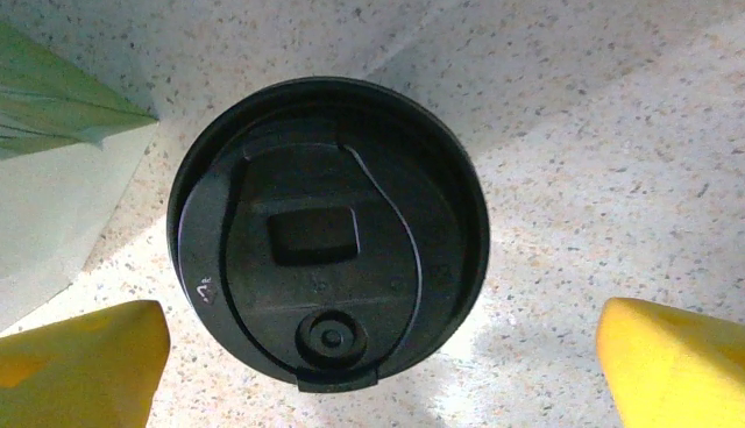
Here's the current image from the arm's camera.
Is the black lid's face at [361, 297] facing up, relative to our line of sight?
No
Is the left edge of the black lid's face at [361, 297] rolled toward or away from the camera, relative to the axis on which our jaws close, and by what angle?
Away by 2 deg
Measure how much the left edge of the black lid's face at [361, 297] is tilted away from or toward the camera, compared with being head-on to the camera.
Away by 5 deg
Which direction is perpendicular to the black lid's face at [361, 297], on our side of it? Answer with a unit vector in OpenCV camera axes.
x=-0.05, y=0.39, z=-0.92
